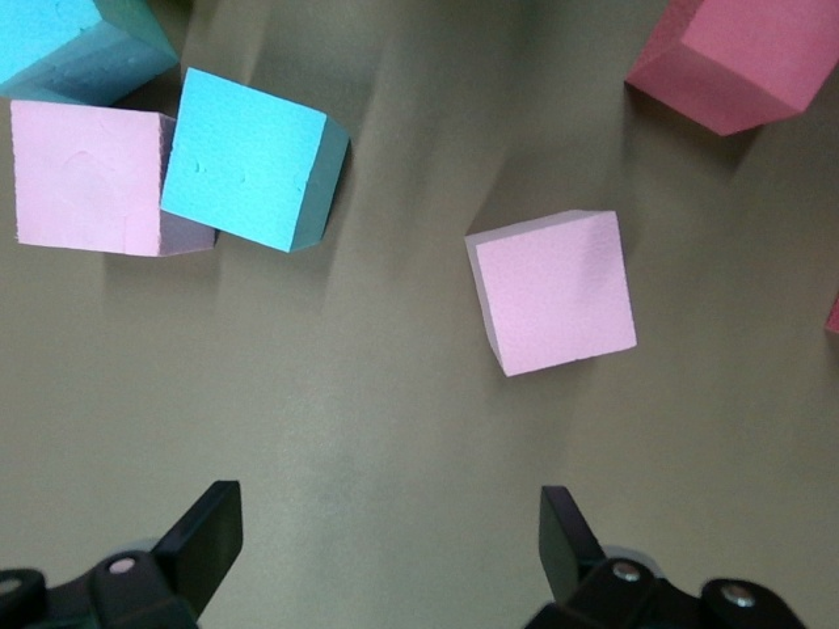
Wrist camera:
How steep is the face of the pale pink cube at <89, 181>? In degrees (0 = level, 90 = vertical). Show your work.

Normal (right, down, forward): [-0.03, 0.20, -0.98]
Up: [-0.04, 0.20, -0.98]
Result: 1 deg

